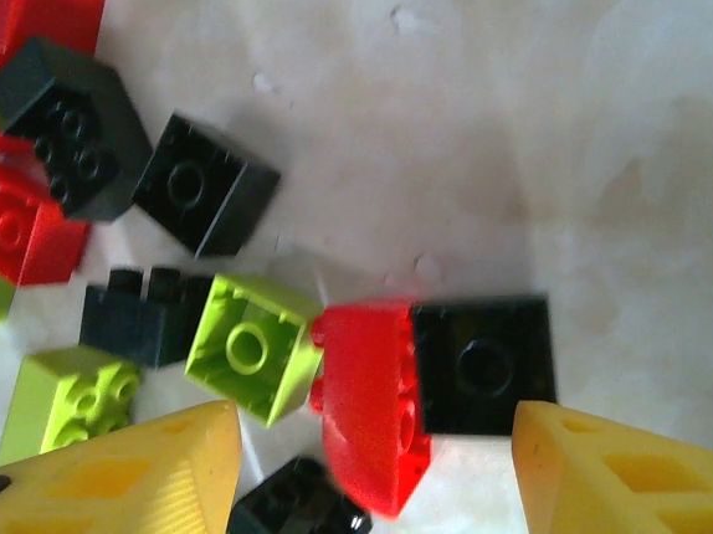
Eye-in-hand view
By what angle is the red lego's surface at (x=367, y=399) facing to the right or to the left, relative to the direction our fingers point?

to the left by 24°

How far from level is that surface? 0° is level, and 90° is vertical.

1°

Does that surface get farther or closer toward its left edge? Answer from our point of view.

farther

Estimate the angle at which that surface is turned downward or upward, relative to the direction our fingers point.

upward by 26°

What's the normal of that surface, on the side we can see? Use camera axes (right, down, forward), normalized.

(-0.40, 0.04, -0.92)

